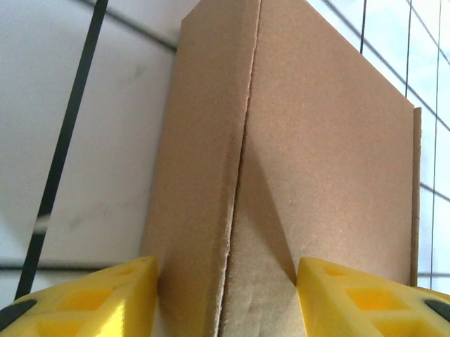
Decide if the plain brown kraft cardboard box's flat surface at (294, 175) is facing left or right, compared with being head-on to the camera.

Right

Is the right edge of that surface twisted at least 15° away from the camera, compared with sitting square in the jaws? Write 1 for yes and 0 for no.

1

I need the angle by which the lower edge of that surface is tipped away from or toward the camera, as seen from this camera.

7° toward

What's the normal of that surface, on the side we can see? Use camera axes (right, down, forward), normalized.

x=0.63, y=-0.09, z=-0.77

